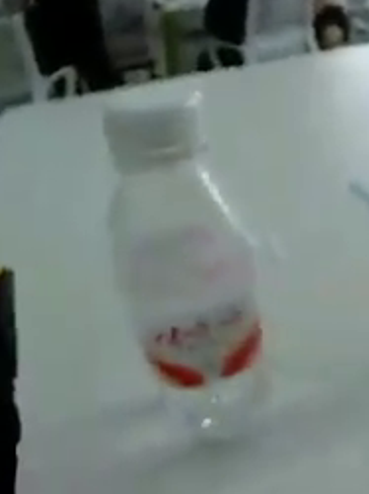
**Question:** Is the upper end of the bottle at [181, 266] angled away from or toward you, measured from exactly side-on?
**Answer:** toward

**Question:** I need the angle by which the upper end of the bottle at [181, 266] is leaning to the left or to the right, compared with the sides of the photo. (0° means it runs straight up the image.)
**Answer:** 13° left

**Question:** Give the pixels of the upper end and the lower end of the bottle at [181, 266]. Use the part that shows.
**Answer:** [147, 89] and [228, 437]

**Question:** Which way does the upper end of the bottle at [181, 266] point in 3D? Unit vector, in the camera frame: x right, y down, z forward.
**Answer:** x=-0.18, y=-0.90, z=-0.39

